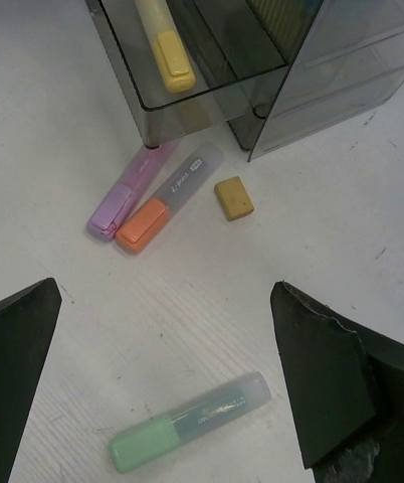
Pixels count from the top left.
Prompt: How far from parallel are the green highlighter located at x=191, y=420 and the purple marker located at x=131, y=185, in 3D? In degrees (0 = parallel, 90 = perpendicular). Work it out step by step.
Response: Ends: right x=266, y=383; left x=111, y=458
Axis, left to right (right, down, forward): x=0.89, y=-0.31, z=0.35
Other ends: upper x=169, y=135; lower x=94, y=235
Other axis, lower to upper: x=0.47, y=-0.78, z=0.42
Result: 37°

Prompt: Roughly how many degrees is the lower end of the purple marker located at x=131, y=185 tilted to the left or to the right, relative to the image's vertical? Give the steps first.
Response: Ends: lower x=94, y=235; upper x=169, y=135
Result: 37° left

